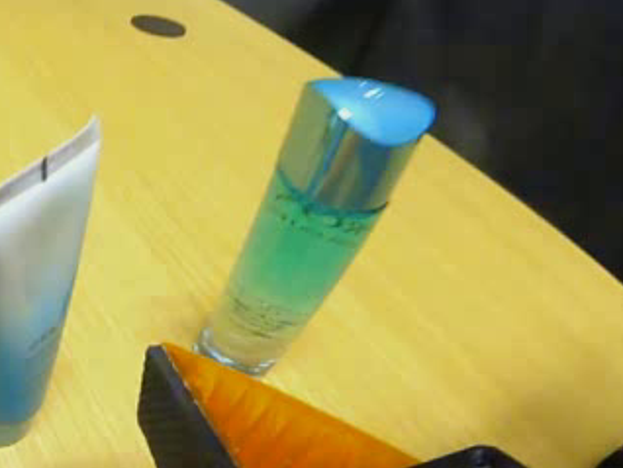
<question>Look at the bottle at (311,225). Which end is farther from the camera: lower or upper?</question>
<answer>lower</answer>
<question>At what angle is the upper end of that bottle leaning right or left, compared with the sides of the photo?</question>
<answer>27 degrees right</answer>
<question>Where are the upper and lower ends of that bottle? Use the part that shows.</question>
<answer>(376,78) and (230,366)</answer>
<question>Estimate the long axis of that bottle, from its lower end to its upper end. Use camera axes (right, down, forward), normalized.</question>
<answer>x=0.32, y=-0.71, z=-0.63</answer>
